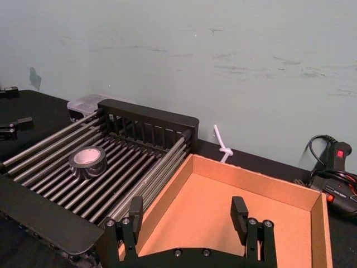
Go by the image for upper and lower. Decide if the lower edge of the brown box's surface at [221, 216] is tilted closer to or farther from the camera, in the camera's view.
Closer to the camera
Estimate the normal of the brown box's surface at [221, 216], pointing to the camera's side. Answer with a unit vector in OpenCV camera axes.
[-0.02, -0.86, -0.52]
